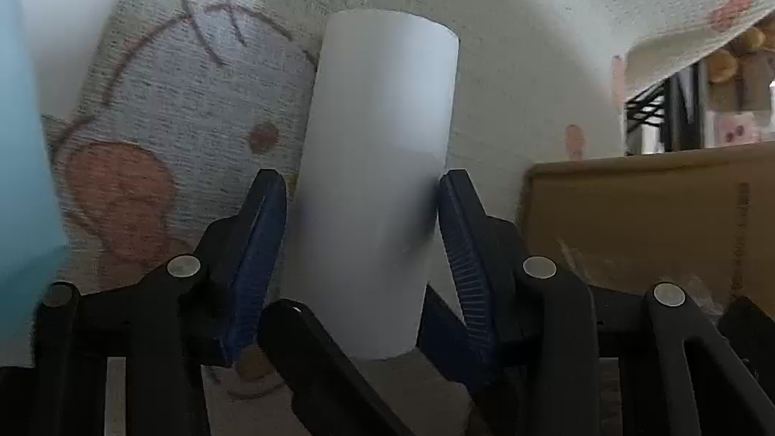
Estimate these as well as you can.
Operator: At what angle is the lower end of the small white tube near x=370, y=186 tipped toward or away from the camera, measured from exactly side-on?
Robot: Away by 8°.
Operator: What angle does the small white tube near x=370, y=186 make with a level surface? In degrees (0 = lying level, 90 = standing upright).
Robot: 5°.
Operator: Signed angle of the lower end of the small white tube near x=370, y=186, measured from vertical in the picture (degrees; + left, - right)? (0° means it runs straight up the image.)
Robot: 7
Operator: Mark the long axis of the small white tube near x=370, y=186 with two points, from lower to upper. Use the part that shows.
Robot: x=349, y=358 and x=390, y=11
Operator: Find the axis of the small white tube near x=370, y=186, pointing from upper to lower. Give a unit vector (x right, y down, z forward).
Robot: [-0.12, 0.97, 0.19]
